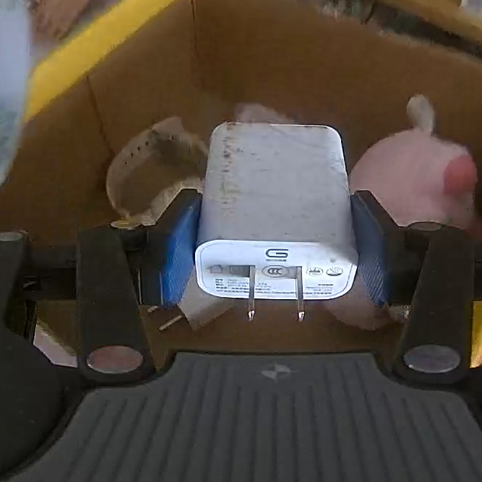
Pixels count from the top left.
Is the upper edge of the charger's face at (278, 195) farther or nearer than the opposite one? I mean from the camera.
farther
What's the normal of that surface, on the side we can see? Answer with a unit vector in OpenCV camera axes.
[-0.02, -0.52, -0.85]
